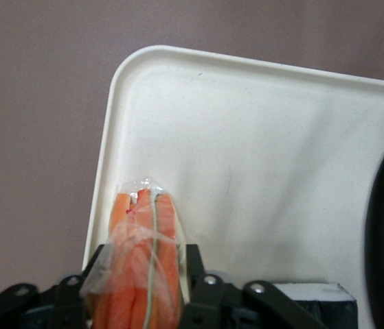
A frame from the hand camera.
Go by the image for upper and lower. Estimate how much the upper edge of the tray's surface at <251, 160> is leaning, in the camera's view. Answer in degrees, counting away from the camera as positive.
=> -2
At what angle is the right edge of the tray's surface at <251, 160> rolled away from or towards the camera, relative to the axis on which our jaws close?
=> Towards the camera by 3 degrees
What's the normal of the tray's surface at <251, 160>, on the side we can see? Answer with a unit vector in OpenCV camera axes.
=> (0.04, 0.06, -1.00)
